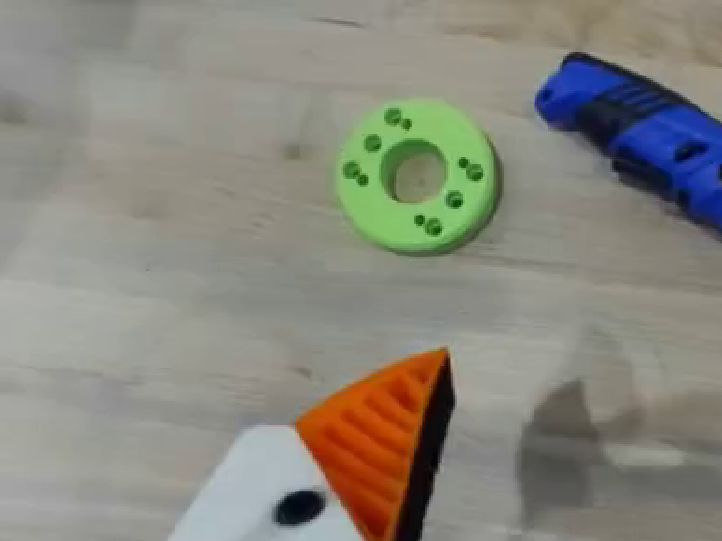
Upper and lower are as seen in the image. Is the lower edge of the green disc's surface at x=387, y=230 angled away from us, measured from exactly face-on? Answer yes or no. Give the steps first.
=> Normal (right, down, forward): (-0.35, -0.21, -0.91)
Result: no
